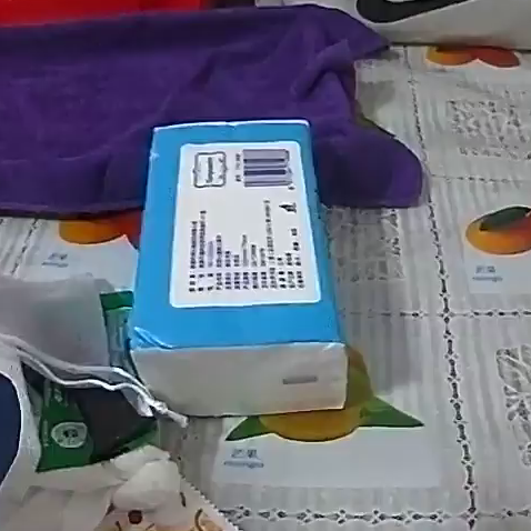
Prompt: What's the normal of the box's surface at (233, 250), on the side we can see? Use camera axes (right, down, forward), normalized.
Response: x=-0.03, y=-0.68, z=-0.73

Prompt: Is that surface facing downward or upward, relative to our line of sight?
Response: Up

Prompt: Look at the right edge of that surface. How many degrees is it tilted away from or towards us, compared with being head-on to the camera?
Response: Towards by 5°

